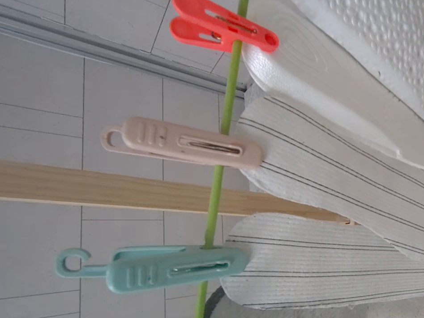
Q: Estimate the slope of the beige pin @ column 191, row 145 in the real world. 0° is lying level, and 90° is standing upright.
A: 77°
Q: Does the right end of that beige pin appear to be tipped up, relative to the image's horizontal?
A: no
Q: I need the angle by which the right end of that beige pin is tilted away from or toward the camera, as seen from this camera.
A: away by 2°
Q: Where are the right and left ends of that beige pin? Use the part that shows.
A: column 263, row 157 and column 101, row 131
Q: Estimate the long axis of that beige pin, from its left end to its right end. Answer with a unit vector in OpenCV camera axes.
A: x=0.99, y=0.12, z=0.08
